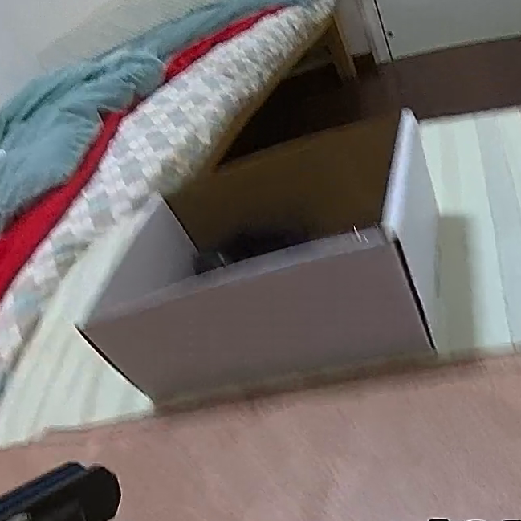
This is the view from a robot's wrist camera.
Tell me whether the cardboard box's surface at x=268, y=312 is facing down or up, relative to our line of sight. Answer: Down.
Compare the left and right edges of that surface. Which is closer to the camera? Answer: Right.
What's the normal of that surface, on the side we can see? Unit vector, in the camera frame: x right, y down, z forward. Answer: [-0.24, 0.63, -0.74]
